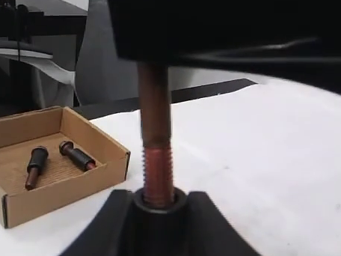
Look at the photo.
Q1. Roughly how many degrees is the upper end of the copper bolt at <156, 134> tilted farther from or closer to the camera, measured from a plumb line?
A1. Farther by 7 degrees.

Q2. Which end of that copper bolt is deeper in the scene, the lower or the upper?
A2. Lower.

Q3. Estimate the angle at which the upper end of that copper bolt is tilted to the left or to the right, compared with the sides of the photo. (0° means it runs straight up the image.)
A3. Left by 4 degrees.

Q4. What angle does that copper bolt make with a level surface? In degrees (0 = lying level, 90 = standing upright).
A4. 77 degrees.

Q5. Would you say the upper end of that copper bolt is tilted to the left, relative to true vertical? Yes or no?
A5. Yes.

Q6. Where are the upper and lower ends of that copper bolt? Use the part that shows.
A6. <152, 62> and <161, 208>

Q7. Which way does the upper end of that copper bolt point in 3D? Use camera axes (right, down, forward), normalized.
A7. x=-0.05, y=-0.94, z=-0.33

